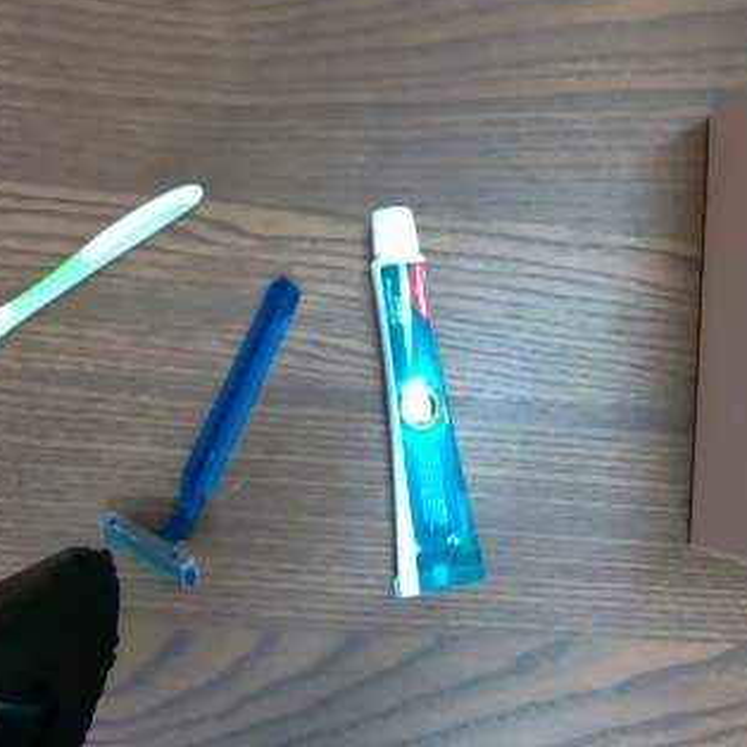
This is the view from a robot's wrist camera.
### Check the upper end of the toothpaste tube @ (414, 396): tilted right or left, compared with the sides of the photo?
Left

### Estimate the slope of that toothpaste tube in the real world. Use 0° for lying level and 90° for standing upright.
6°

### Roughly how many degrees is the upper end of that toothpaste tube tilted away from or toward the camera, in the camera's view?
2° toward

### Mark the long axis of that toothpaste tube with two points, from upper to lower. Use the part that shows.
(388, 208) and (442, 591)

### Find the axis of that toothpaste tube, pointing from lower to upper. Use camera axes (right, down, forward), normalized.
(-0.14, -0.99, 0.00)

